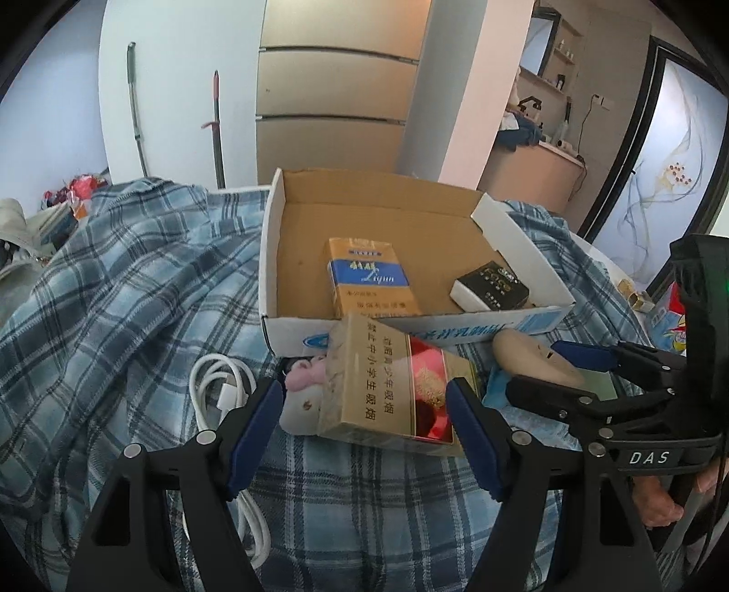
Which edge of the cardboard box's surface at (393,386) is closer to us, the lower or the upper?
lower
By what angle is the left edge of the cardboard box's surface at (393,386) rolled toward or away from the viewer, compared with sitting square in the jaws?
31° toward
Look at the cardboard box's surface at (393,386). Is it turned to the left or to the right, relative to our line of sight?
right
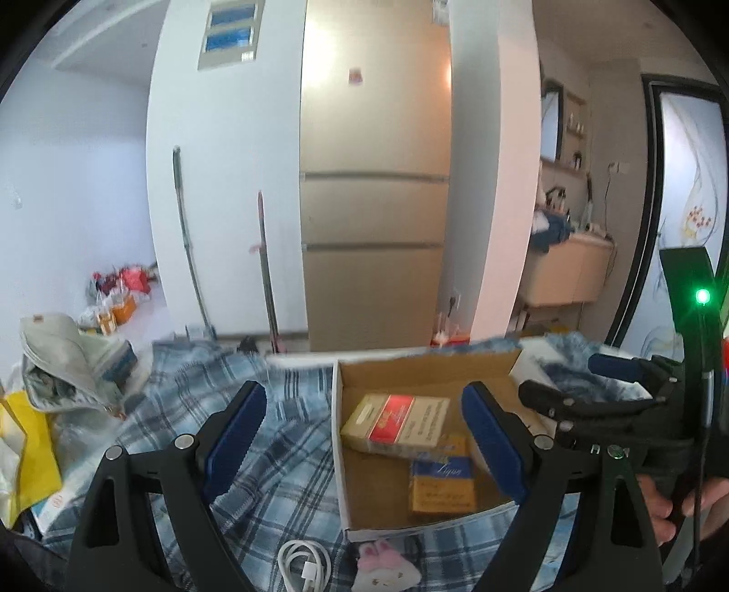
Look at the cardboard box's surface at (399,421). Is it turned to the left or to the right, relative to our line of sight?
left
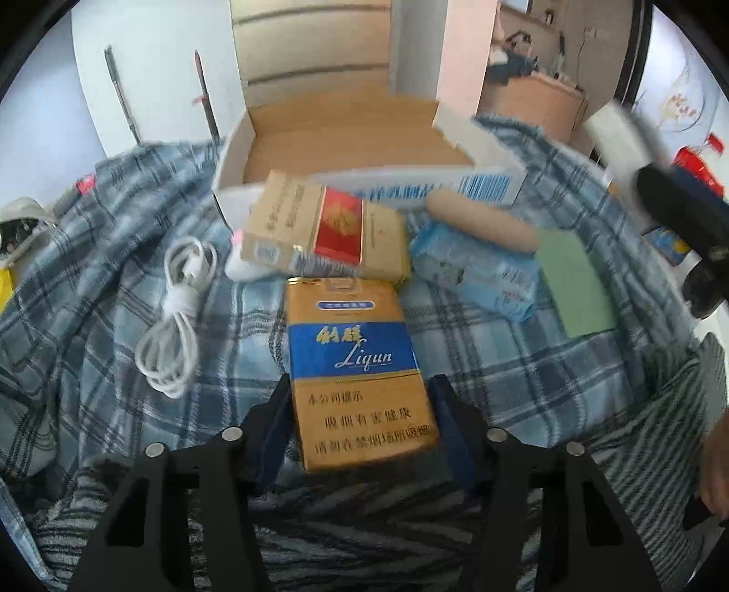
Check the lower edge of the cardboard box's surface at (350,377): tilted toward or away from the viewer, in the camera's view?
toward
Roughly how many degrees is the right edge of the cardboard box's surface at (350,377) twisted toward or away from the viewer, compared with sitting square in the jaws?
10° away
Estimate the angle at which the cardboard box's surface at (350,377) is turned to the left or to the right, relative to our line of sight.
9° right
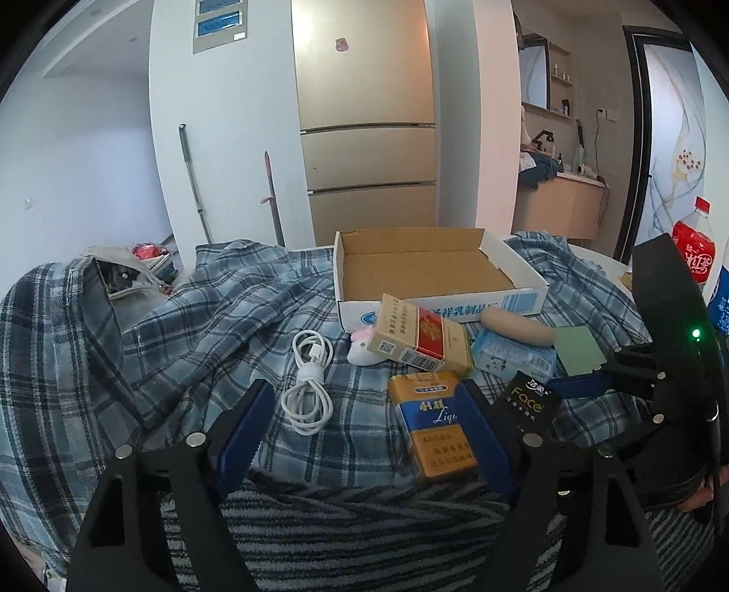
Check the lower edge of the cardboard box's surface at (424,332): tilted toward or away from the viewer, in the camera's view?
toward
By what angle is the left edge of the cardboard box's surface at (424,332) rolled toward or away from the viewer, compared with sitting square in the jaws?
19° toward
